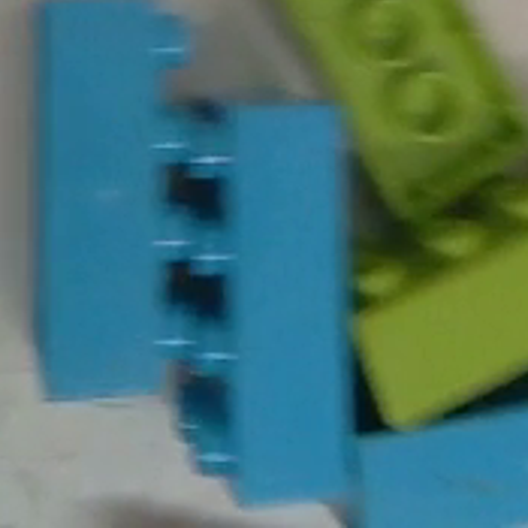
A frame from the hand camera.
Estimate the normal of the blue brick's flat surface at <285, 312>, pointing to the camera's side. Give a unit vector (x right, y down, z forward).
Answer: x=0.26, y=0.20, z=-0.94
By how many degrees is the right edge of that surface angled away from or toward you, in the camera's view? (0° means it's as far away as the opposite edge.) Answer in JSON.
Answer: {"direction": "away", "degrees": 16}
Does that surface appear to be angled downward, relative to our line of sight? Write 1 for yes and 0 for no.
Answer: 1
